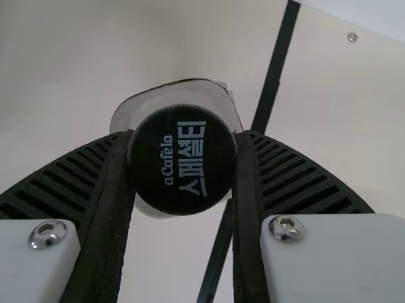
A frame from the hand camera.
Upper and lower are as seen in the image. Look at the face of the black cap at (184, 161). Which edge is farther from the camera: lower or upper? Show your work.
Normal (right, down, forward): (0.00, 0.23, -0.97)
Result: lower
